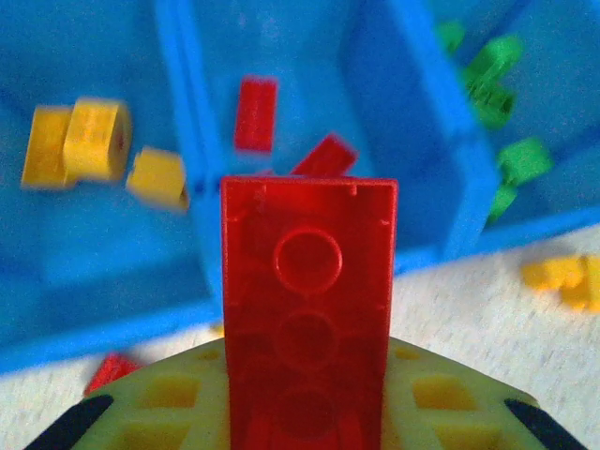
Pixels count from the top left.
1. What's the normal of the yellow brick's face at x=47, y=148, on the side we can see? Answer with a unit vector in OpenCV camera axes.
[0.15, -0.23, -0.96]
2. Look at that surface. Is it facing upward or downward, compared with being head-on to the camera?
Up
